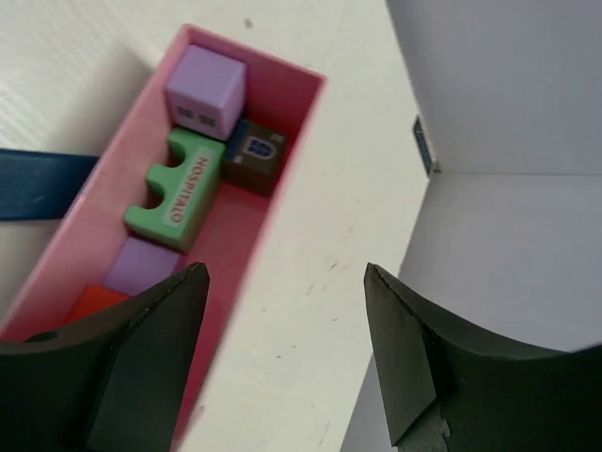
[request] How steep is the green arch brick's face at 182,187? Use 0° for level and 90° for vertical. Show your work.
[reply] Normal (right, down, forward): (0.15, -0.32, -0.93)
Up: (0.80, 0.09, -0.60)
Result: 50 deg.
